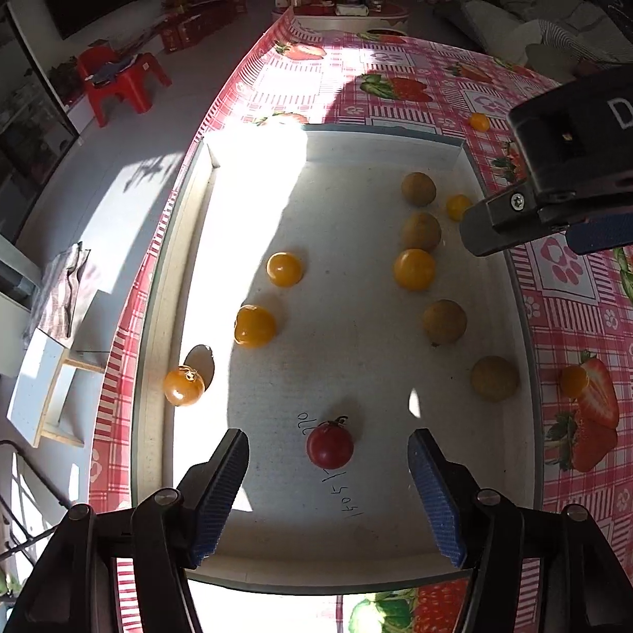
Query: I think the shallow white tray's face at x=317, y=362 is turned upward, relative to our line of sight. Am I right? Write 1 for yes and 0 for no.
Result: 1
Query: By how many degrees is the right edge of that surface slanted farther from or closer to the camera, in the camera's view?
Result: Closer by 1°.
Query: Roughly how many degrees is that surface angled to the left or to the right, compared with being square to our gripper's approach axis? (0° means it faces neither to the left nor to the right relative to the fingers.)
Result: 0°.
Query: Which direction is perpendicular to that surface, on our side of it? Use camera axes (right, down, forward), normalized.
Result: x=-0.03, y=-0.39, z=-0.92
